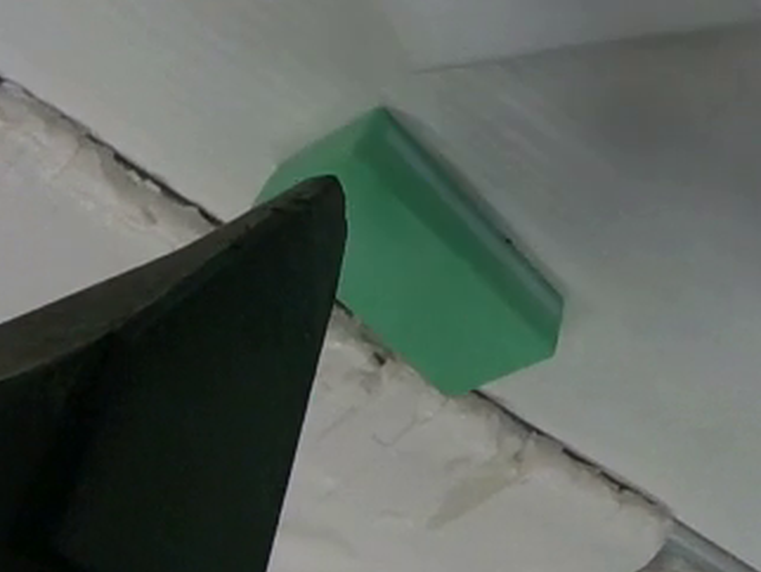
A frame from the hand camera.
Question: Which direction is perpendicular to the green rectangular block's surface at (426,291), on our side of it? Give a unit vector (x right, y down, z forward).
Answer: x=-0.23, y=0.69, z=-0.69

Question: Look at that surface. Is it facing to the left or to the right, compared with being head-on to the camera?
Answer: left

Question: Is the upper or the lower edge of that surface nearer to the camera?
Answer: upper

